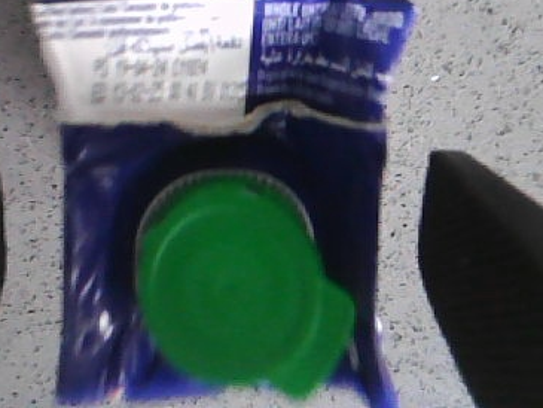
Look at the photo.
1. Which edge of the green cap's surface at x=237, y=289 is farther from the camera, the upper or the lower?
the lower edge
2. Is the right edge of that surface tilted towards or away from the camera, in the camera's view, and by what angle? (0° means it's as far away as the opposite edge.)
6 deg towards the camera
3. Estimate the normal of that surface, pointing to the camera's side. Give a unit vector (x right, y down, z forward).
(-0.06, 0.08, -0.99)
